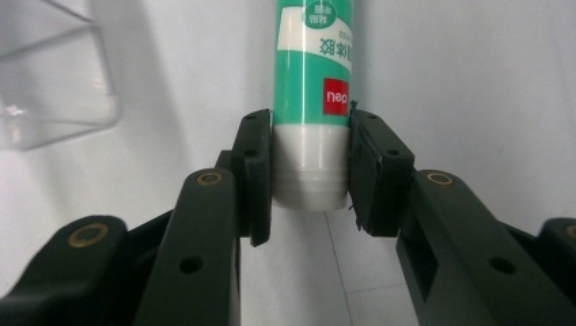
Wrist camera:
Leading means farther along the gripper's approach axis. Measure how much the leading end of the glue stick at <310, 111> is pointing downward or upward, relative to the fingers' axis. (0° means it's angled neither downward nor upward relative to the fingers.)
74 deg up.
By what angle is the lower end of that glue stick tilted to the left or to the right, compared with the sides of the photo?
2 deg left.
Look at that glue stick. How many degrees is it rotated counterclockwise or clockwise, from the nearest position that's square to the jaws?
2 deg CW.
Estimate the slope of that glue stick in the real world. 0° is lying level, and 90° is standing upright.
2 deg.
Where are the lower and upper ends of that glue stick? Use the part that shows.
<306, 210> and <314, 0>
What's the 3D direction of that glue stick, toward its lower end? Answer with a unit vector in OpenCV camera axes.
[-0.04, 1.00, 0.03]
